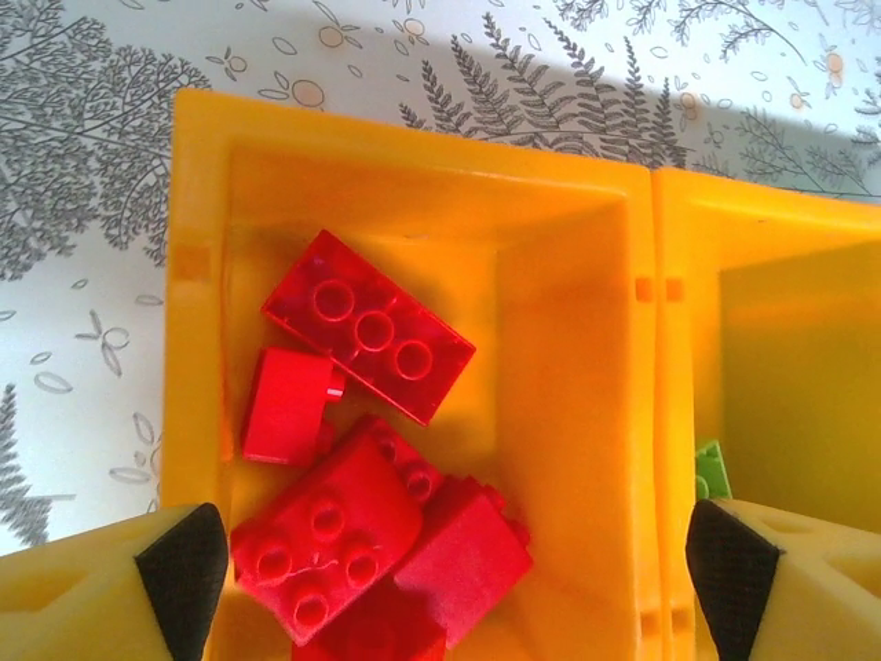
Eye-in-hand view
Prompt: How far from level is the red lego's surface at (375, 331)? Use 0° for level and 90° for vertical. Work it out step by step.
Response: Normal (right, down, forward): x=0.33, y=0.05, z=-0.94
Up: x=0.35, y=-0.06, z=-0.93
Result: 6 deg.

